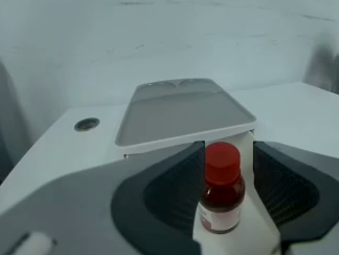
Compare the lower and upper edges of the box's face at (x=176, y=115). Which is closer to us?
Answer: lower
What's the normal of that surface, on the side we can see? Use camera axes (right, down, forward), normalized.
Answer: [-0.13, -0.83, -0.54]
